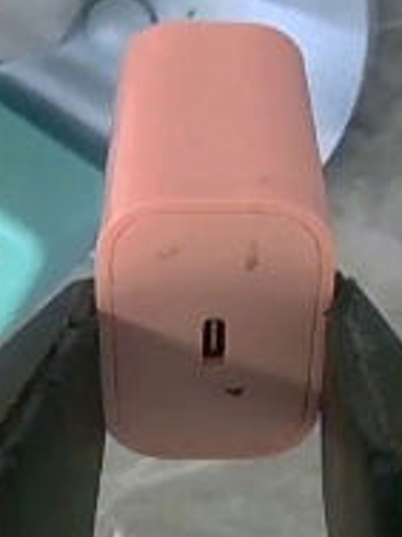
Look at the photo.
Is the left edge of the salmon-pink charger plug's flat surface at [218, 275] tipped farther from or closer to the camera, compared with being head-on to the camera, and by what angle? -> 1 degree closer to the camera
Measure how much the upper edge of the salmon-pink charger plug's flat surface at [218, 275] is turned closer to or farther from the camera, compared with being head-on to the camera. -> 39 degrees closer to the camera
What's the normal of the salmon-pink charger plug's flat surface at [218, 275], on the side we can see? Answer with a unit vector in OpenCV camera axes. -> x=0.01, y=0.62, z=-0.78
